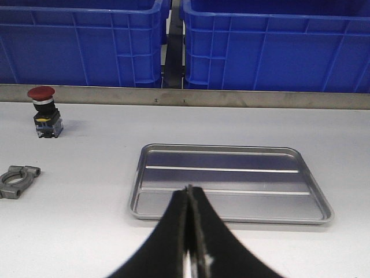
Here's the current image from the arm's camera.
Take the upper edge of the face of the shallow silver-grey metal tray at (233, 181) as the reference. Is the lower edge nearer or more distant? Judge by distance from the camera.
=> Nearer
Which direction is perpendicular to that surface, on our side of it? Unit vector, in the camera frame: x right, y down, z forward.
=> x=0.02, y=-0.85, z=-0.53
